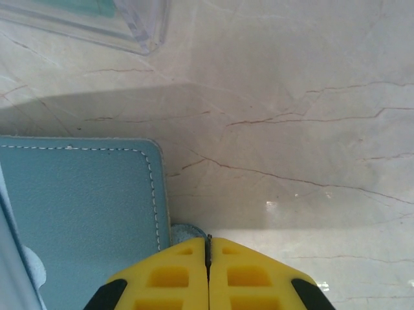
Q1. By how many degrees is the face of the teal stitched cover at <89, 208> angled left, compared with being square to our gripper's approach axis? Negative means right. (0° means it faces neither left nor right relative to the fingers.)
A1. 8

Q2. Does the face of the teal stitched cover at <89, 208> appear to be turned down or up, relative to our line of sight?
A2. Down

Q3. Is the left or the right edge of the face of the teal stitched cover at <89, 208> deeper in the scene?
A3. The left edge

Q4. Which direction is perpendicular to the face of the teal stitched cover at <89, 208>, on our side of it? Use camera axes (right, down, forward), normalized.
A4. (-0.13, 0.32, -0.94)

